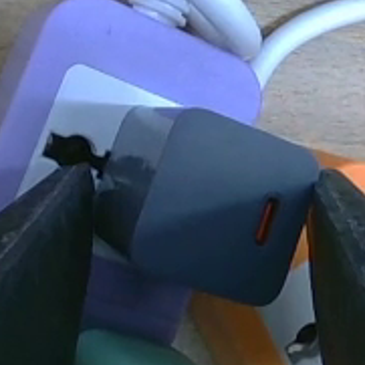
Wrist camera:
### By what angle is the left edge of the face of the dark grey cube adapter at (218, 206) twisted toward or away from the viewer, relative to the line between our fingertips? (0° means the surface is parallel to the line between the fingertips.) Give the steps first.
Normal (right, down, forward): x=0.30, y=0.18, z=-0.94
Line between the fingertips: x=1.00, y=0.00, z=-0.06
Result: Toward by 21°.

